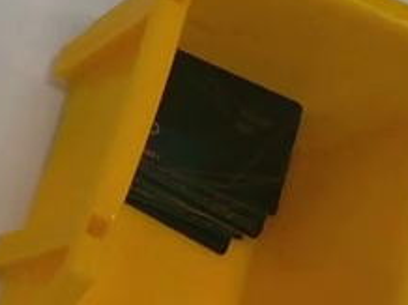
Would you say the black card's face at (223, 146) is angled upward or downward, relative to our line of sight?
Up

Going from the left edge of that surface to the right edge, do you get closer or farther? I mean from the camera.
Farther

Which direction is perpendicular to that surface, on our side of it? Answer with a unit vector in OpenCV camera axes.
[0.55, -0.20, -0.81]

